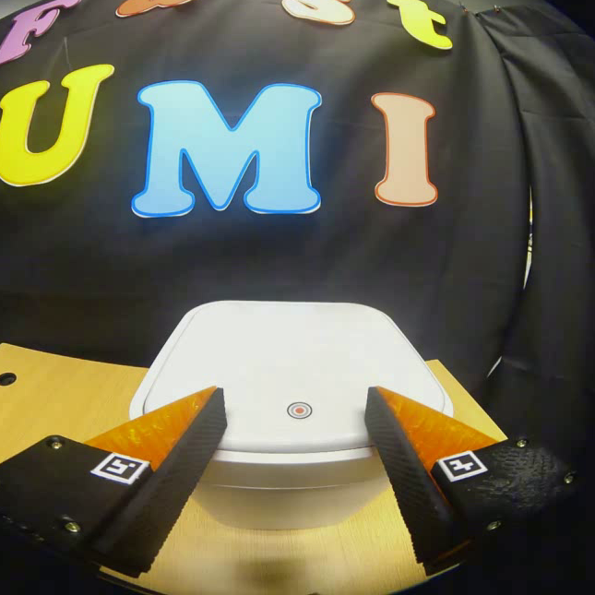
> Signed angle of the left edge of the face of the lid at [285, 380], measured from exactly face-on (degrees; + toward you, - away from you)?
2
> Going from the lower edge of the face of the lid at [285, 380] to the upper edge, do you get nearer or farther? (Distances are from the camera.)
Farther
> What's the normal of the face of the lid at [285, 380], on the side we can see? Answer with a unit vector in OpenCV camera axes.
(0.05, -0.91, -0.42)
